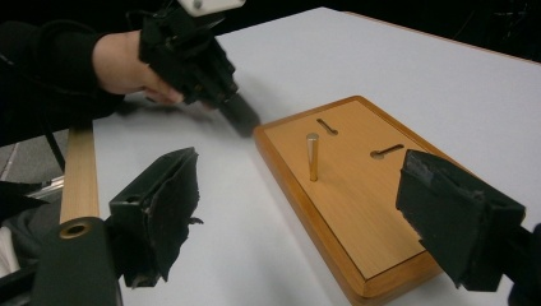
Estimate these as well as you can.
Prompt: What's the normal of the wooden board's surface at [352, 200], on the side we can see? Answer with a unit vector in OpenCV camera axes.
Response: x=-0.09, y=-0.76, z=-0.64

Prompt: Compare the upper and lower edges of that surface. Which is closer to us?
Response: the lower edge

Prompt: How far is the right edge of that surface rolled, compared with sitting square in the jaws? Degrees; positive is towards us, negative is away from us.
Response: 6

